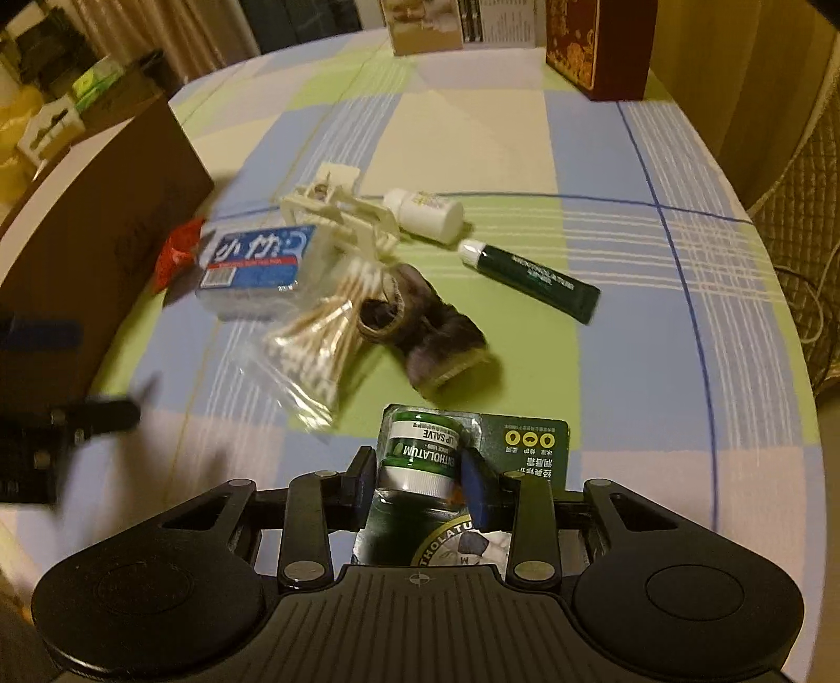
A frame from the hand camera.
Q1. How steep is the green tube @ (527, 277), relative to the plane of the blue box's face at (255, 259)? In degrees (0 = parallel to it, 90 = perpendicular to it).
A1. 5 deg

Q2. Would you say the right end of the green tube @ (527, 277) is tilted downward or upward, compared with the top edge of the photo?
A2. down

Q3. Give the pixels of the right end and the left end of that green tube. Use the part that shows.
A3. (595, 309) and (457, 248)

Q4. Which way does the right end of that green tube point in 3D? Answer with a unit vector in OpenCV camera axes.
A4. [0.87, 0.42, -0.27]

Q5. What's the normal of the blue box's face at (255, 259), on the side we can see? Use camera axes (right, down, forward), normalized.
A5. [-0.15, -0.47, -0.87]

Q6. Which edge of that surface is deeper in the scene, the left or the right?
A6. left

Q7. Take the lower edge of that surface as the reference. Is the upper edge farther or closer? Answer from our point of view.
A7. farther

